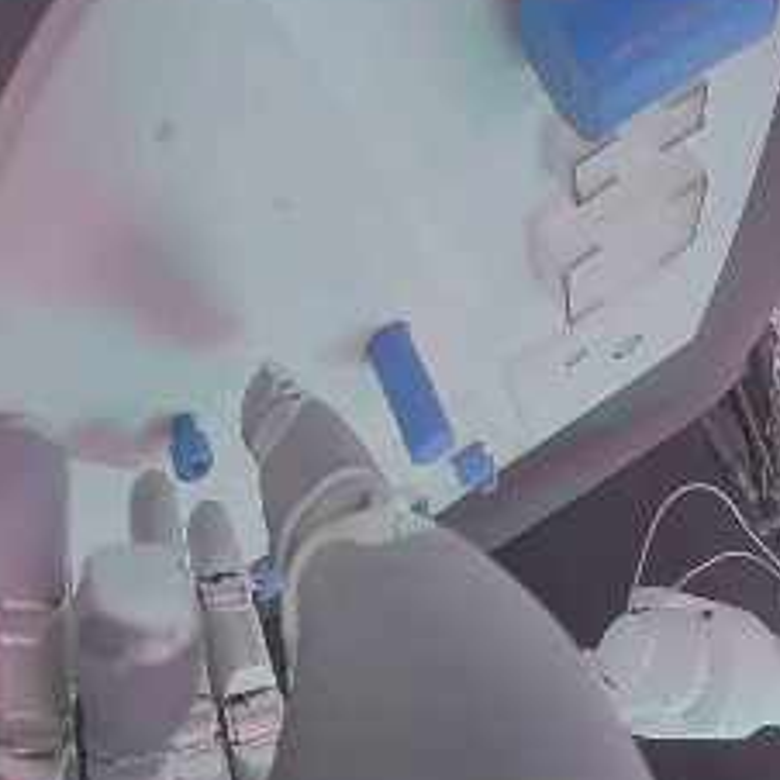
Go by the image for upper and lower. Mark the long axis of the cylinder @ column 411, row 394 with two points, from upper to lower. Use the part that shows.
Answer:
column 380, row 330 and column 440, row 459
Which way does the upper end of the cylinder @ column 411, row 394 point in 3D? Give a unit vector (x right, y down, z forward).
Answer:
x=-0.42, y=-0.76, z=0.50
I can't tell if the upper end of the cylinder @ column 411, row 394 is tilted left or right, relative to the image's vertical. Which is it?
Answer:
left
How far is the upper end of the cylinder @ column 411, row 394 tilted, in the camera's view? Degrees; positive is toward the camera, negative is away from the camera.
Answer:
-29
